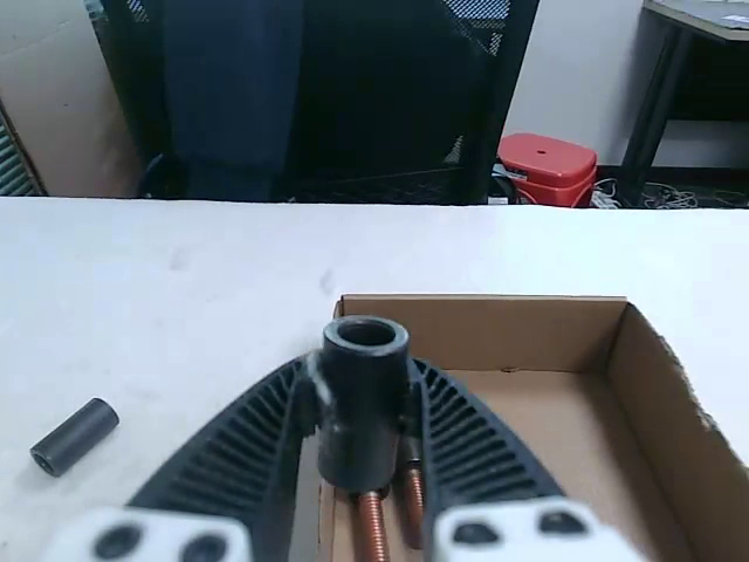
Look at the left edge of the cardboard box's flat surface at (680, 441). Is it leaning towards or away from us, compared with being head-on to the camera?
Away from us.
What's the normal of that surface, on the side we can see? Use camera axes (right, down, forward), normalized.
[-0.99, -0.07, -0.07]
